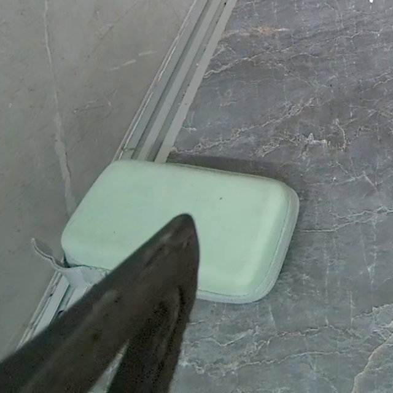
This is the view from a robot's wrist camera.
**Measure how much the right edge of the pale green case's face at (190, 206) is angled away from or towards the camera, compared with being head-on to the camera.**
32 deg towards.

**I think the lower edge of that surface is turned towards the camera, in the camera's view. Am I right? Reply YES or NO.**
YES

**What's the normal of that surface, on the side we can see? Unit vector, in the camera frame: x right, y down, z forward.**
(-0.49, -0.36, -0.80)

